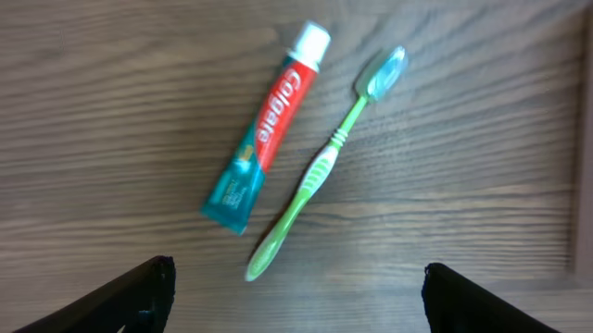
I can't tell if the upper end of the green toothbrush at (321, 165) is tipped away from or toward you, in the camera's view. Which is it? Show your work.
Ends: upper (398, 44); lower (248, 281)
Axis, lower to upper (right, down, forward): (0.51, -0.83, -0.20)
Result: Toward
